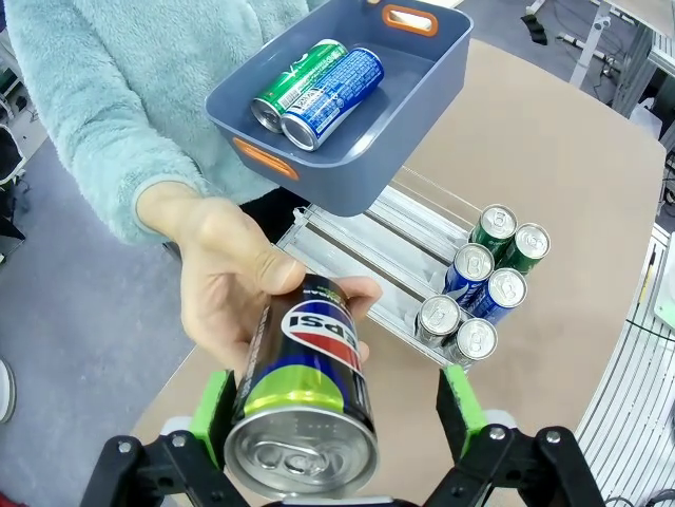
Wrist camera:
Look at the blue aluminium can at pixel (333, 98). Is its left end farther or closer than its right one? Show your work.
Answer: Ends: left (291, 141); right (376, 56)
Axis, right to left (right, down, forward): x=-0.59, y=0.77, z=-0.25
Result: closer
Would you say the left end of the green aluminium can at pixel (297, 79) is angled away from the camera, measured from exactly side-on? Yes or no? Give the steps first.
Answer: Ends: left (256, 118); right (340, 41)
Axis, right to left (right, down, forward): x=-0.60, y=0.77, z=-0.22
Result: no
